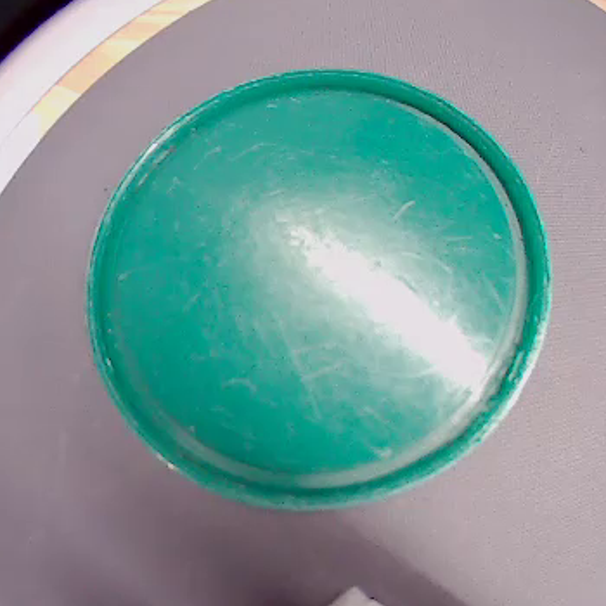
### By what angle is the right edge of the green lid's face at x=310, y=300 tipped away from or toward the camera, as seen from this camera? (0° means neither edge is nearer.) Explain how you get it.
Normal (right, down, forward): (-0.07, -0.21, -0.97)
Result: toward the camera by 3 degrees

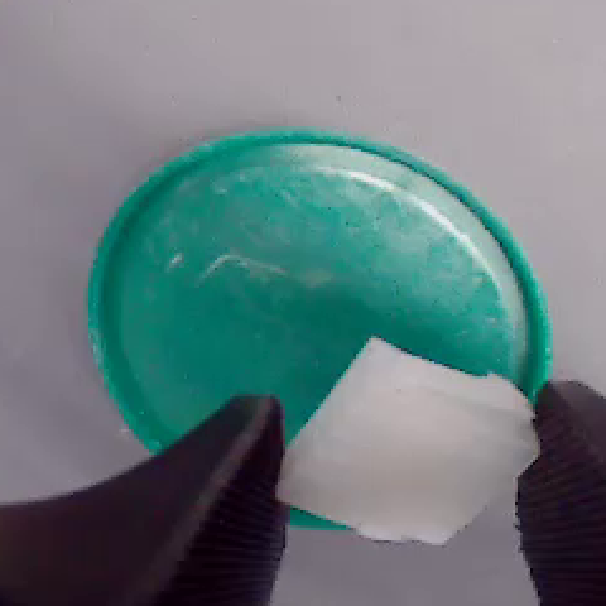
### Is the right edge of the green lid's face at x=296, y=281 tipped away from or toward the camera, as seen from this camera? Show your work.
Normal (right, down, forward): (-0.16, 0.26, -0.95)
Result: toward the camera

